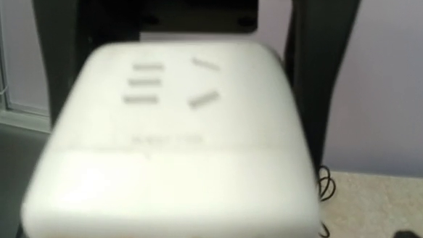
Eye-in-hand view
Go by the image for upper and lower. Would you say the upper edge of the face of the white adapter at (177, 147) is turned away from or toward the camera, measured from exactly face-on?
Away from the camera.
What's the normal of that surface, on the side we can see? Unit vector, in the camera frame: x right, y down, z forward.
(-0.02, -0.70, -0.72)
